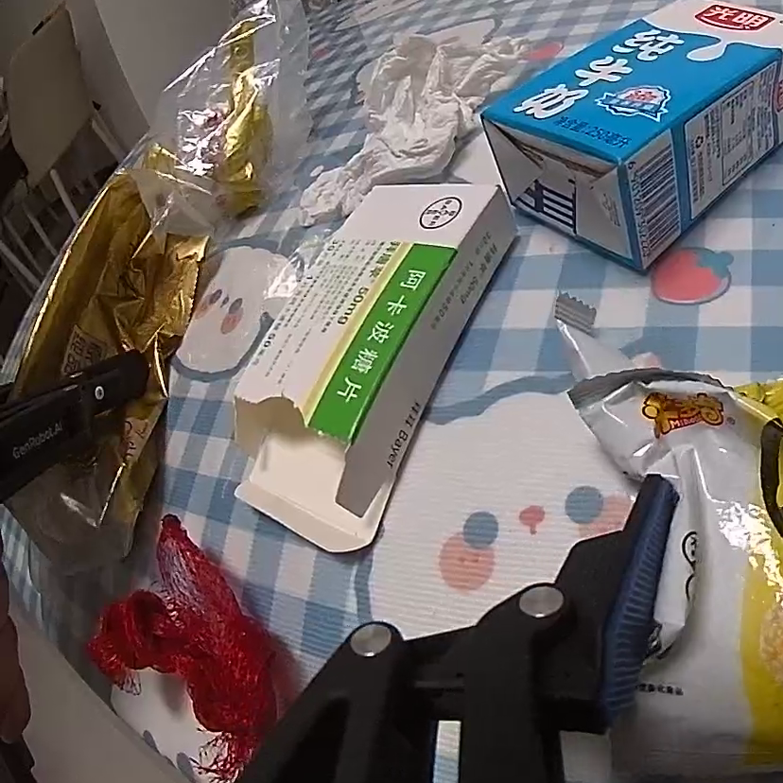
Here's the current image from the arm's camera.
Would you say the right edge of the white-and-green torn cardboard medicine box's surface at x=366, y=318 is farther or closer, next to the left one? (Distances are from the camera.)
closer
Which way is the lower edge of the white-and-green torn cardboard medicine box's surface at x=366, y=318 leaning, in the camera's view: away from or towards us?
towards
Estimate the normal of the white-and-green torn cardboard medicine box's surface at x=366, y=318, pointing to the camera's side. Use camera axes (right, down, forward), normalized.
[-0.49, -0.52, -0.70]
